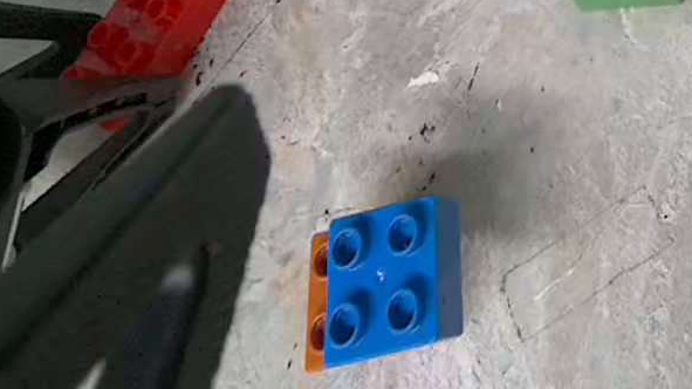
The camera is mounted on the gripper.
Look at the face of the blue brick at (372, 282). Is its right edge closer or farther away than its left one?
closer

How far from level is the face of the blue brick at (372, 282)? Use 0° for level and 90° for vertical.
9°

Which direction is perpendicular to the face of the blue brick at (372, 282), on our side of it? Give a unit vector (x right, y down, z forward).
x=-0.40, y=0.04, z=-0.92

